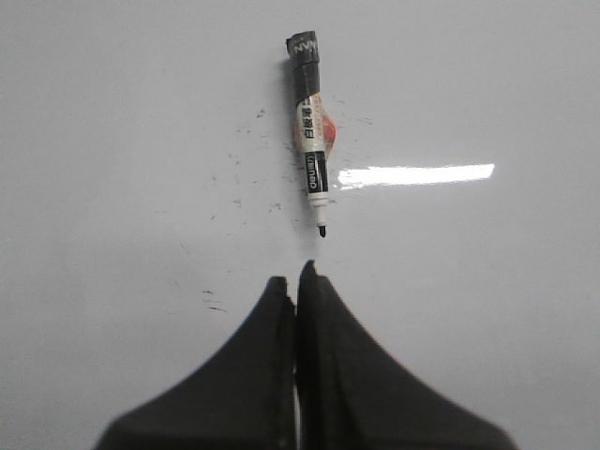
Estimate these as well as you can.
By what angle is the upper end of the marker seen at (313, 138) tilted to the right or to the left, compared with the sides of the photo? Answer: To the left by 6°
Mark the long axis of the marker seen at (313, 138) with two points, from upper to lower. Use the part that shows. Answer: (302, 32) and (323, 236)
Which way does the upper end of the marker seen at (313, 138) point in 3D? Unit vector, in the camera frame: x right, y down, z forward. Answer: (-0.10, -0.99, -0.05)
